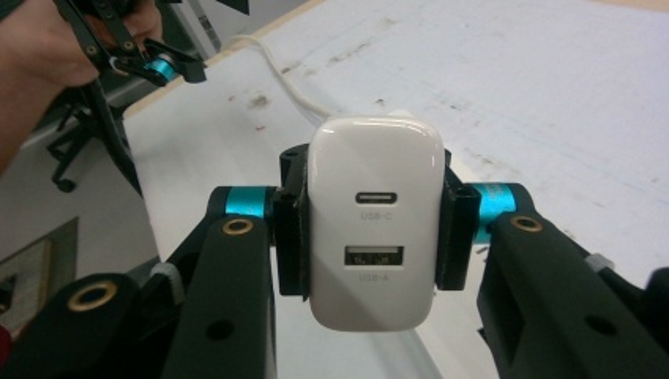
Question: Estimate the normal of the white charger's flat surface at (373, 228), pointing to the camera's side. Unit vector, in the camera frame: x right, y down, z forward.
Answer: [-0.03, 0.15, -0.99]

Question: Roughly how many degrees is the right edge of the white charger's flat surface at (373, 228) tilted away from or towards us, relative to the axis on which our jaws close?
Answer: 2 degrees towards us

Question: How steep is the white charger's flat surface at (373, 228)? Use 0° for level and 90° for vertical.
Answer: 51 degrees

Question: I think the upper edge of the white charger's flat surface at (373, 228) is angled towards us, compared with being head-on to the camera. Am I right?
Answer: yep

